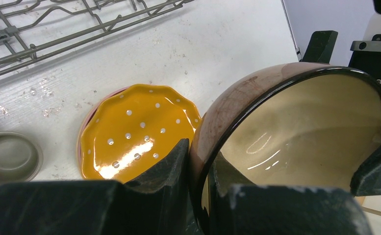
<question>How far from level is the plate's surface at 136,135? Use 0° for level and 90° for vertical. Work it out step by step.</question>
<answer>Normal (right, down, forward): (0.48, 0.06, -0.88)
Up: (0.55, 0.03, -0.84)
Result: 5 degrees</answer>
